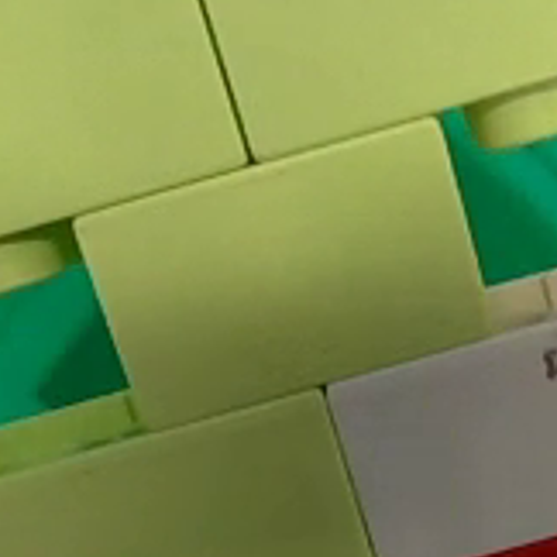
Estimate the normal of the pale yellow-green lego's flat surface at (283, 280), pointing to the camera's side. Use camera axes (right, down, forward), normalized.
(-0.05, 0.12, -0.99)
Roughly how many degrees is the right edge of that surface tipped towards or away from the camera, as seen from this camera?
towards by 3 degrees
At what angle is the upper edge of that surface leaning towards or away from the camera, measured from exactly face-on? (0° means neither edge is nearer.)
towards by 7 degrees
